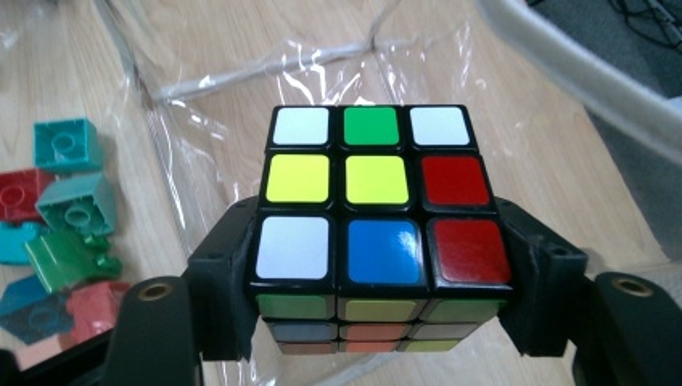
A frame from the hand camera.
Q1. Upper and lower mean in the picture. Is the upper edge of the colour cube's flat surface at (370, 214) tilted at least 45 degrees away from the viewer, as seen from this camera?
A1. no

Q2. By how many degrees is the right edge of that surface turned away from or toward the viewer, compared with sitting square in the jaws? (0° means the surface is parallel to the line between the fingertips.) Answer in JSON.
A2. {"direction": "none", "degrees": 0}

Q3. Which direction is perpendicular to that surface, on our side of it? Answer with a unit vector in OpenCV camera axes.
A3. (0.01, -0.55, -0.84)

